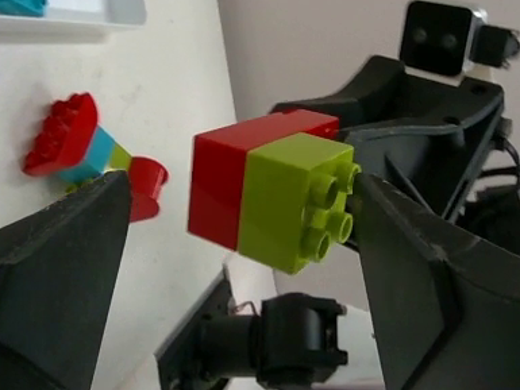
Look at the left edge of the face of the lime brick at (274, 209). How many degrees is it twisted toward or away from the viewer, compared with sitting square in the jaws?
24° away
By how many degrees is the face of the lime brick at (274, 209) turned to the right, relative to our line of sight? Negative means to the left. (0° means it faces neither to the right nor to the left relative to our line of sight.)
-25
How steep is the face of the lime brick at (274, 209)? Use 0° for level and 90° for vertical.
79°
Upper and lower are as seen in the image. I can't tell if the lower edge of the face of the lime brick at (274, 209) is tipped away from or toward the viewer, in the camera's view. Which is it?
away
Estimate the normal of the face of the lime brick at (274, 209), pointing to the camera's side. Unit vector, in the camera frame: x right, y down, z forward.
x=-0.43, y=0.28, z=-0.86
